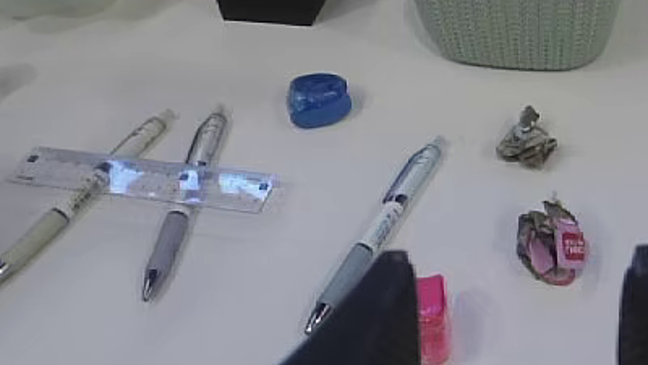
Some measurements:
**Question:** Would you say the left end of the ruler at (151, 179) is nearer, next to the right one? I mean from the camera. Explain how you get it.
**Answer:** Ends: left (12, 160); right (273, 196)
Axis, right to left (right, down, forward): x=-0.91, y=-0.14, z=0.39
Result: no

